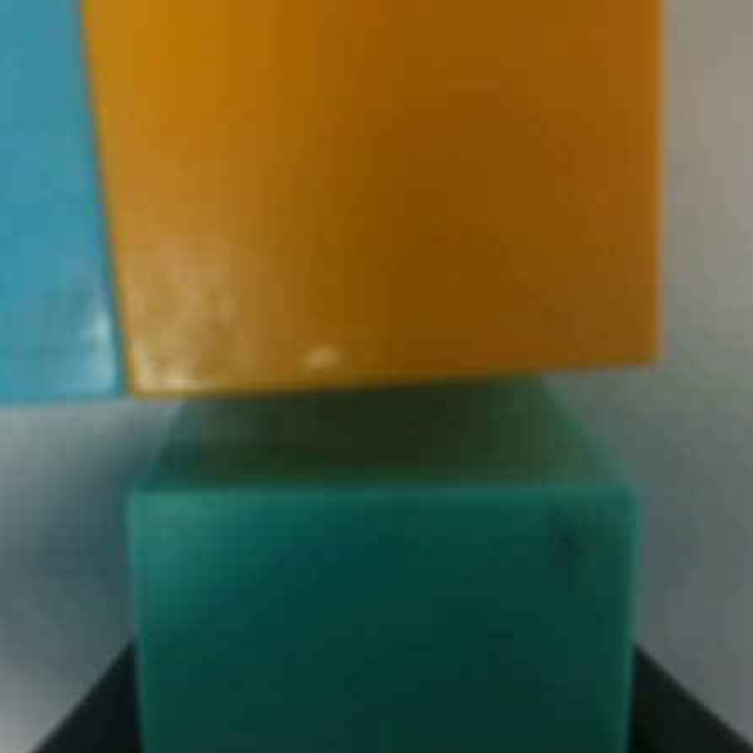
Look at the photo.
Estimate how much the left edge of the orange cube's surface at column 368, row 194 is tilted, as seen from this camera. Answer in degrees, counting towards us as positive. -1
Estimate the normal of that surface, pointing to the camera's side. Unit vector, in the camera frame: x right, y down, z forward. x=-0.01, y=0.17, z=-0.98
